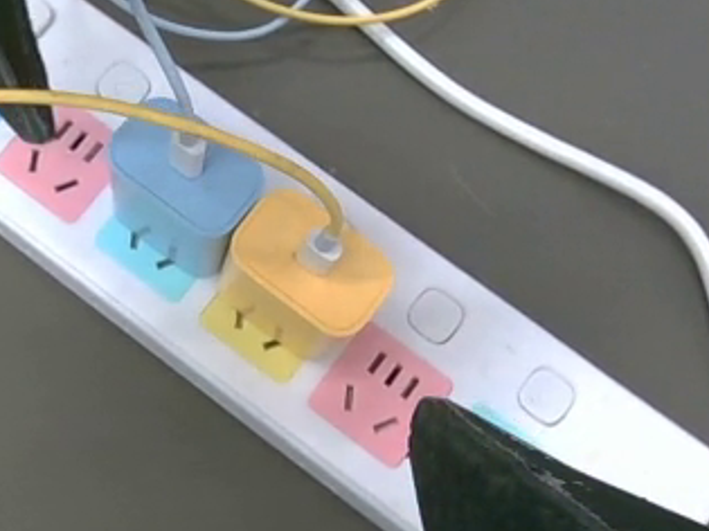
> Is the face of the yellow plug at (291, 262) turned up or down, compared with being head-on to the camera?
up
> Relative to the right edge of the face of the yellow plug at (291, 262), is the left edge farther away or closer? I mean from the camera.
closer
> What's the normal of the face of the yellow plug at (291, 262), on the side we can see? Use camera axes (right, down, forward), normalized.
(0.21, -0.27, -0.94)
